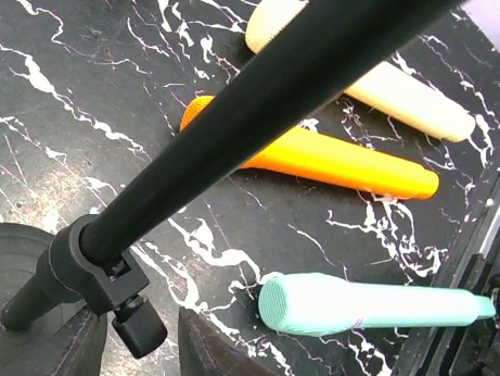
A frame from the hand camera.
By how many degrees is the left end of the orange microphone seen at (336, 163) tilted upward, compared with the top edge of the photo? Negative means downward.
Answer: 13
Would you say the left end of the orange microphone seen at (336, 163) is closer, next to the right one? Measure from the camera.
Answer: Yes
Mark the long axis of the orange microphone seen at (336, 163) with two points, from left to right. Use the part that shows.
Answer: (248, 143) and (437, 187)
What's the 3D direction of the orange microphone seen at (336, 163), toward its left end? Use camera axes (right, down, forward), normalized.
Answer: x=-0.82, y=-0.17, z=-0.55
